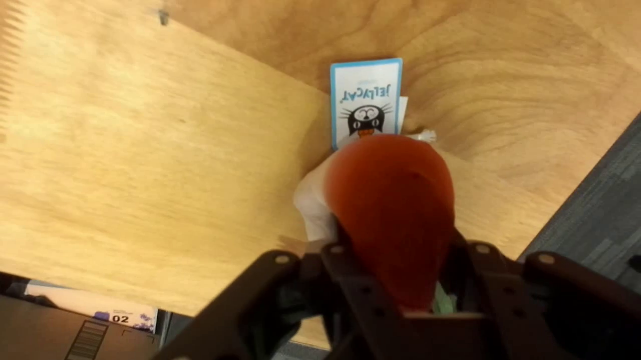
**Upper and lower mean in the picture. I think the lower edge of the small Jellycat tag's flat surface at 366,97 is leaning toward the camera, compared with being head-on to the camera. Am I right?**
no

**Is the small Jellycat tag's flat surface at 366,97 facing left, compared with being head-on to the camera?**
no

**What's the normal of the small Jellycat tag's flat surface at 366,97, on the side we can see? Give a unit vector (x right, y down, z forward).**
[0.11, 0.46, -0.88]

